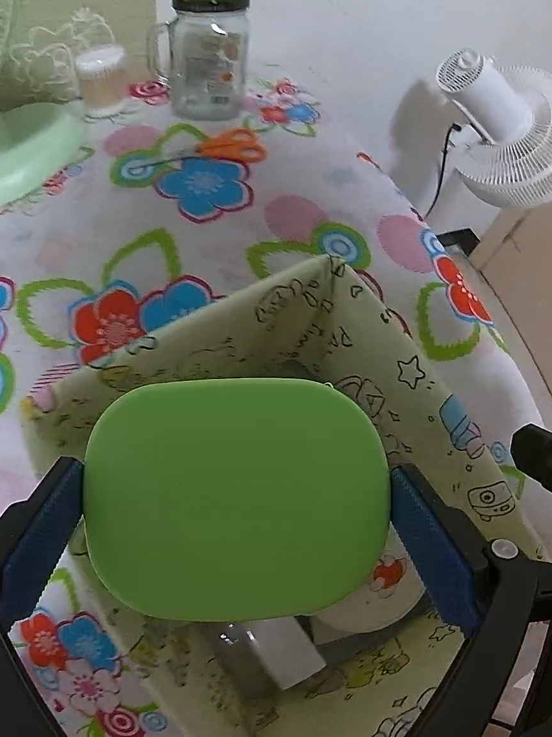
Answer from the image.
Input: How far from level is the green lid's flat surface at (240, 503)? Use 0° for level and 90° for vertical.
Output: 7°
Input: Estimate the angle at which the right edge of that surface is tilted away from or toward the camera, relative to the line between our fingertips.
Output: 0°
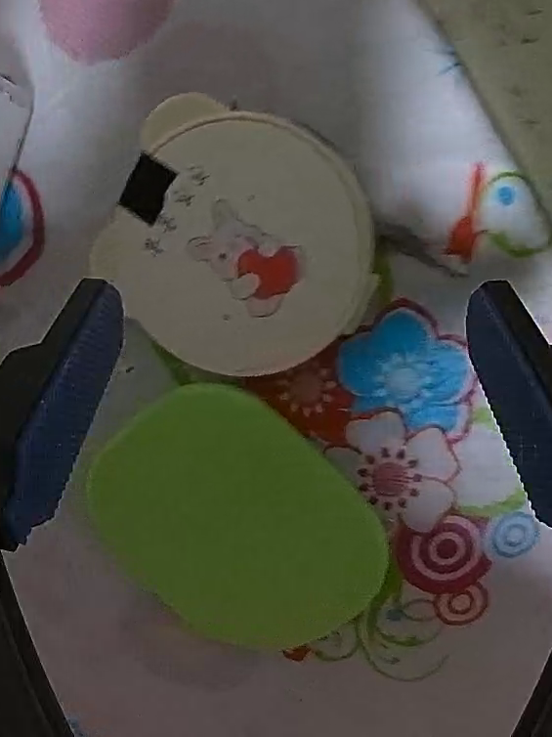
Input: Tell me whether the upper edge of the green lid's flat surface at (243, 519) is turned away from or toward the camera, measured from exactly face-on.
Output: toward the camera
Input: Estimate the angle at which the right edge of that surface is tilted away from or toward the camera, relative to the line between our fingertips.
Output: 7° toward the camera
